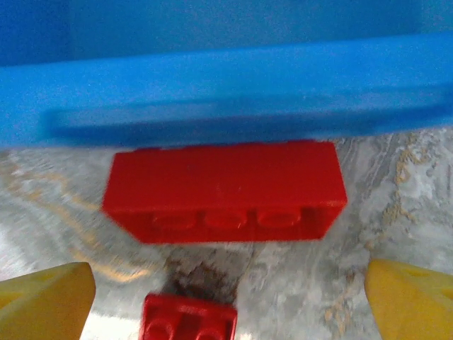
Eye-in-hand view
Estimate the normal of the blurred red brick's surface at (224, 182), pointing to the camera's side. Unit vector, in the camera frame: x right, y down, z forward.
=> (-0.09, -0.48, -0.87)
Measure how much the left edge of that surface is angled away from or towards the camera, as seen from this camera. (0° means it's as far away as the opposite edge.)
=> 6 degrees away from the camera.
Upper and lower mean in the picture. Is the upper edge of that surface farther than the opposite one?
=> Yes.
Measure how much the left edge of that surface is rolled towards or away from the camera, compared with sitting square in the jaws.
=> 4 degrees away from the camera.
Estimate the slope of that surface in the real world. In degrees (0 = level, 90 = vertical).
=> 33 degrees.
